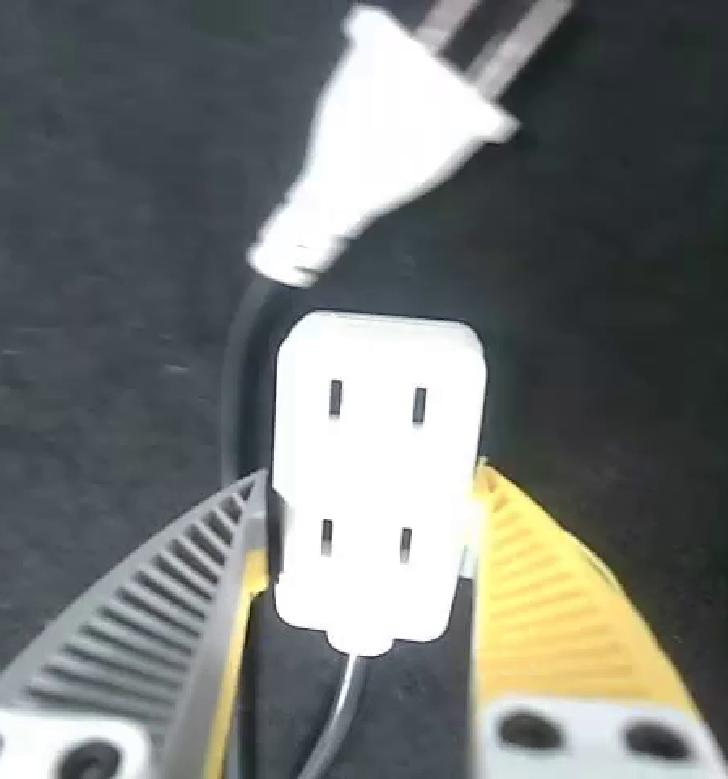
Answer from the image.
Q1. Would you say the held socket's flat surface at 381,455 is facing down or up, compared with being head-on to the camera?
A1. down

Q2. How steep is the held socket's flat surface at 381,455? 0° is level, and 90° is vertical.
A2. 5°

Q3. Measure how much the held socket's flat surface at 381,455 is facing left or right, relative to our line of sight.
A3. left by 1°

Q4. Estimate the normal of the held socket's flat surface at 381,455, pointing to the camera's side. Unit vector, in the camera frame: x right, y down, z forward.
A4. (-0.03, 0.41, -0.91)

